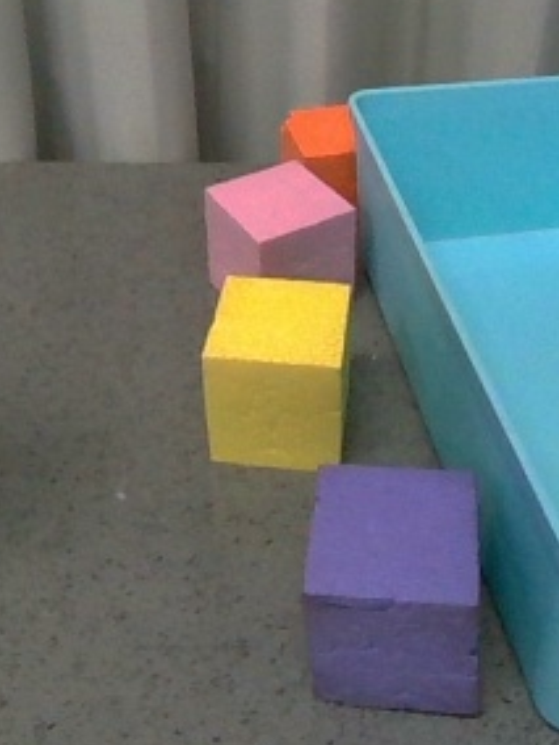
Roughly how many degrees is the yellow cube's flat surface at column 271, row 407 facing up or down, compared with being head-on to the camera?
down by 46 degrees
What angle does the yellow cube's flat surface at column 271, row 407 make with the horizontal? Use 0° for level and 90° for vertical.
86 degrees
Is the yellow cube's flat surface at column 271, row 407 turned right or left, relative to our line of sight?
left
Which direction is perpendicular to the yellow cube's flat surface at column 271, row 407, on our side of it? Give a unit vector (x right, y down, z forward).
(-0.14, 0.69, -0.71)
